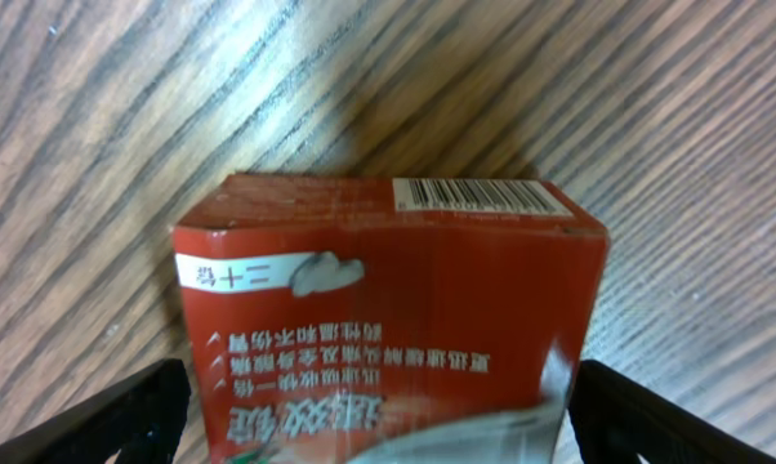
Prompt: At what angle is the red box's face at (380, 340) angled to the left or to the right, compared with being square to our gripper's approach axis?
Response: 0 degrees

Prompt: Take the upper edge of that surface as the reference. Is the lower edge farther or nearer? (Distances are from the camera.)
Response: Farther

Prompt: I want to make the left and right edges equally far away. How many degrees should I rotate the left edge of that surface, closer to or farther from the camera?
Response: Turn it farther from the camera by 1 degree

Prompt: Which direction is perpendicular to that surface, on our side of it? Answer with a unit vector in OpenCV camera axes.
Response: x=0.03, y=0.32, z=-0.95

